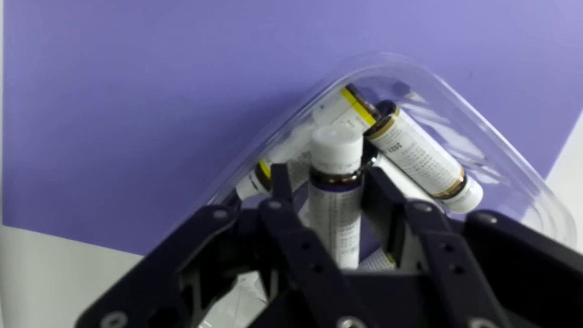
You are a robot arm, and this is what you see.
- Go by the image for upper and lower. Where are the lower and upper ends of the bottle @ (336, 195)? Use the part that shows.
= (339, 268) and (334, 125)
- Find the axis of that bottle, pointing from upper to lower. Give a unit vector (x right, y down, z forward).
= (0.07, 0.92, 0.38)
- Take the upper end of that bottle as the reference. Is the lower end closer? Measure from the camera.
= nope
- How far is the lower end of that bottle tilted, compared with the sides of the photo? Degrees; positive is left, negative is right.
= -2
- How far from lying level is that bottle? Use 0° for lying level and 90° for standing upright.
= 2 deg
